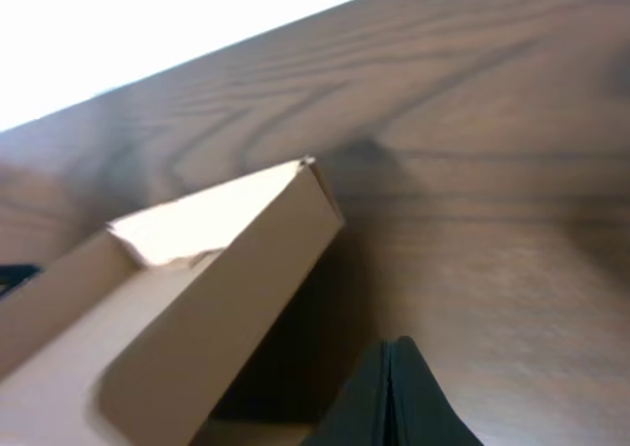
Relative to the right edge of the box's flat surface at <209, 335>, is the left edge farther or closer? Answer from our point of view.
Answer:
closer
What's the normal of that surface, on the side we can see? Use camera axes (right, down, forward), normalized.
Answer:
x=0.73, y=-0.14, z=-0.66
